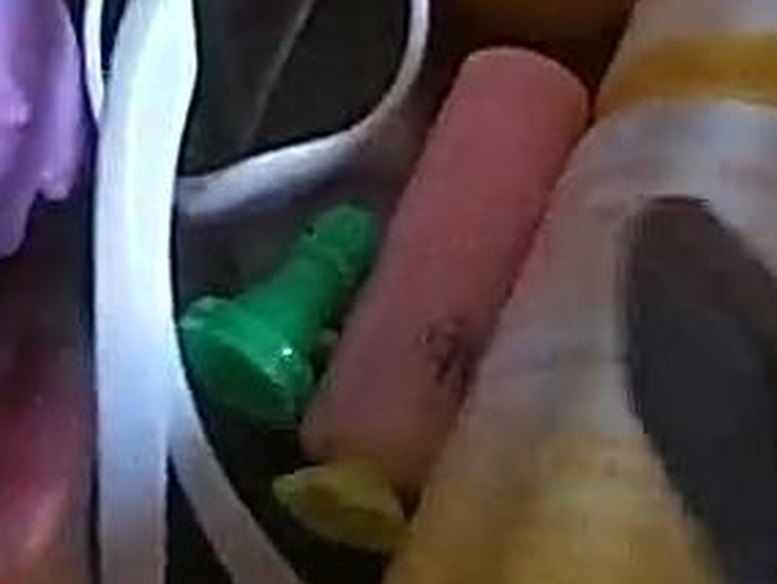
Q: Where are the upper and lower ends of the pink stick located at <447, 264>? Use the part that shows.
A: <539, 53> and <352, 473>
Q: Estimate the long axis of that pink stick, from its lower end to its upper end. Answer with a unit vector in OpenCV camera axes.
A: (0.37, -0.82, 0.44)
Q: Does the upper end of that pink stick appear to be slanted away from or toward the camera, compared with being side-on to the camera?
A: Away.
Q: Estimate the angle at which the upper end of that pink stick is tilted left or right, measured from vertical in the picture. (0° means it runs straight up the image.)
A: Right by 24 degrees.
